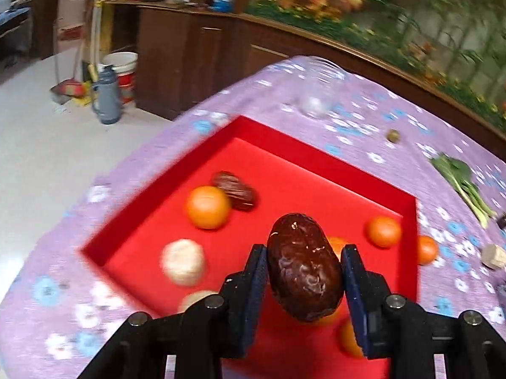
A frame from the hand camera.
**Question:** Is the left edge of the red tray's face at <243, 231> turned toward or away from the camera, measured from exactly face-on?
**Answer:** Toward the camera.

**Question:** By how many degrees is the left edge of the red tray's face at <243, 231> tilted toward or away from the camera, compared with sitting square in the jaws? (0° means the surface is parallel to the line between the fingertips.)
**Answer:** Toward the camera by 17°.

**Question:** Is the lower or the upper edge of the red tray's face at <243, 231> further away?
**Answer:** The upper edge.

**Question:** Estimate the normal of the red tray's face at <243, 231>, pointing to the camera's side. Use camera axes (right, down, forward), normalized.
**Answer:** x=0.18, y=-0.69, z=-0.70

